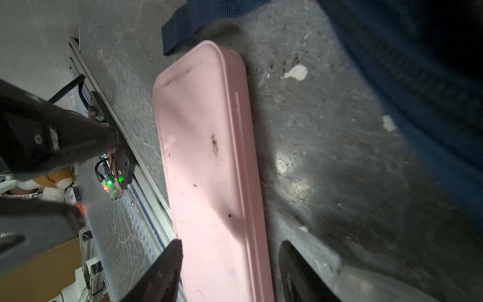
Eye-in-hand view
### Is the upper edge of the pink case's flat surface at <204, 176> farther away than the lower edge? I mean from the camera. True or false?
False.

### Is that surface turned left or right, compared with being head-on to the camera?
Left.

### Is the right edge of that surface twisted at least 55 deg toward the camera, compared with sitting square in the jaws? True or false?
False.

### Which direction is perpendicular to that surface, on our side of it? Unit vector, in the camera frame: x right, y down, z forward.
x=-0.56, y=0.16, z=-0.81

